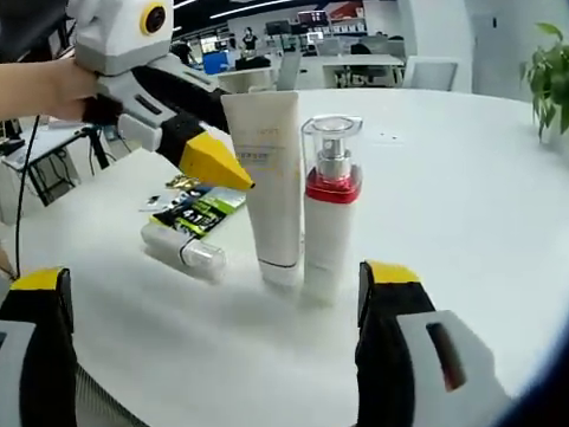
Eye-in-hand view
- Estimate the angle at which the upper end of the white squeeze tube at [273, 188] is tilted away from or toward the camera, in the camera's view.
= Toward by 35 degrees.
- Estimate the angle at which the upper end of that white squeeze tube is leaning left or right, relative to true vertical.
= 0 degrees.
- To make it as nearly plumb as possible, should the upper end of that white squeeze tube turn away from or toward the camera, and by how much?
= Turn it toward the camera by 3 degrees.
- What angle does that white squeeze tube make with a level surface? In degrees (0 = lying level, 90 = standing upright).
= 87 degrees.
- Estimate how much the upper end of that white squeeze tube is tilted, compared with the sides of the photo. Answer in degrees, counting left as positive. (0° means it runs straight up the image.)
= 7
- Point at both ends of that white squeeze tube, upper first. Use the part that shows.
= [257, 90] and [282, 286]
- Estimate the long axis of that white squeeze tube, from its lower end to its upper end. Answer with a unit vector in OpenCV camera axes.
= x=-0.08, y=-0.81, z=-0.57
